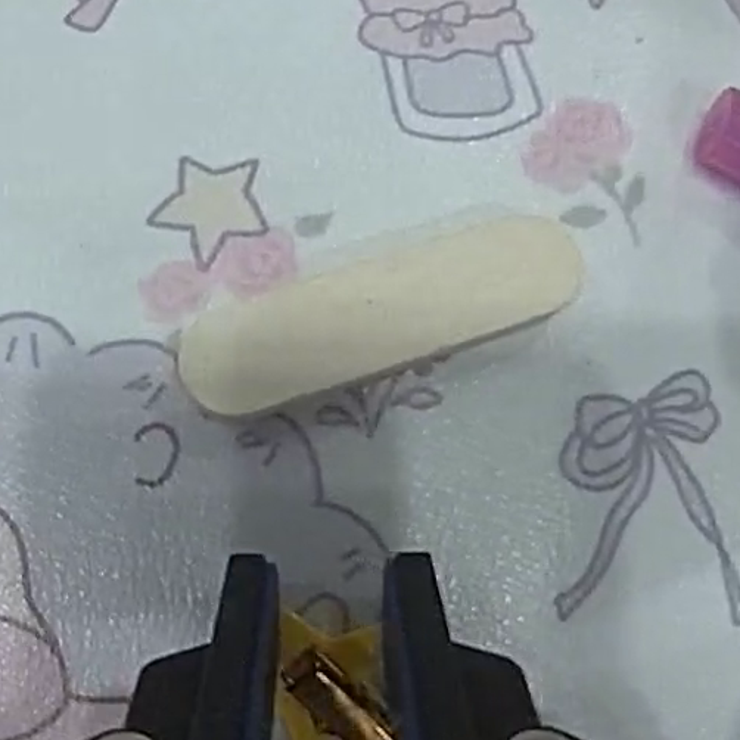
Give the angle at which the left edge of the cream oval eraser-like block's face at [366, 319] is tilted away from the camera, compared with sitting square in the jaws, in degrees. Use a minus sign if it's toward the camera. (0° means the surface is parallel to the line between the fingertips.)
-6

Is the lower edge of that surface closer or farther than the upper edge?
closer

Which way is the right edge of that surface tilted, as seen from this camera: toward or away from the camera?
away

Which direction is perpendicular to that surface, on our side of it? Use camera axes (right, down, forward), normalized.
(0.16, -0.20, -0.97)

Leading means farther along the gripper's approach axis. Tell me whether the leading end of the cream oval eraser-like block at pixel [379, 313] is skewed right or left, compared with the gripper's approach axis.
right

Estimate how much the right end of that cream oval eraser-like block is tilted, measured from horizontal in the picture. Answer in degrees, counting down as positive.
-19

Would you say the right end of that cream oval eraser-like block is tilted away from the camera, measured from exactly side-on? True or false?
true

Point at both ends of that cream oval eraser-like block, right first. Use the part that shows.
[577, 244] and [180, 383]

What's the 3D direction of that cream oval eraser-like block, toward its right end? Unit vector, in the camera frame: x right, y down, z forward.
(0.92, -0.33, 0.23)

